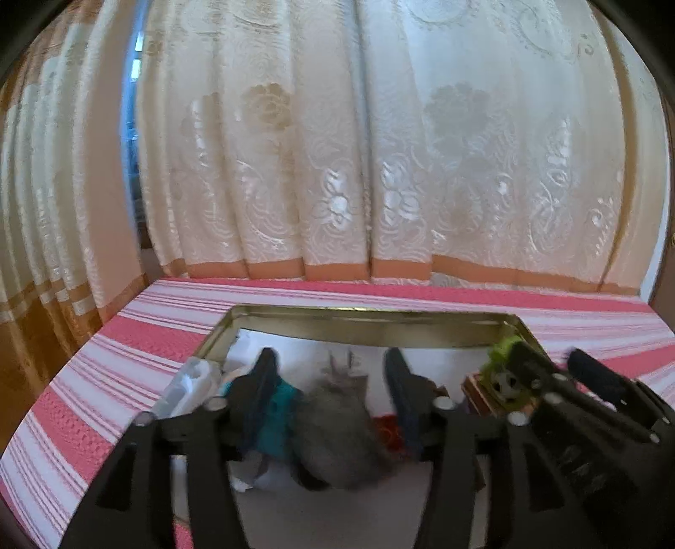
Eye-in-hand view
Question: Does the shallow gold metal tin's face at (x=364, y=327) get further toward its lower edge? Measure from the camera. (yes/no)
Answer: Yes

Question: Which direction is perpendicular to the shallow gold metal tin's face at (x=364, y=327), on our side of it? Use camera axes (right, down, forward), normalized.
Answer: (-0.10, 0.33, -0.94)

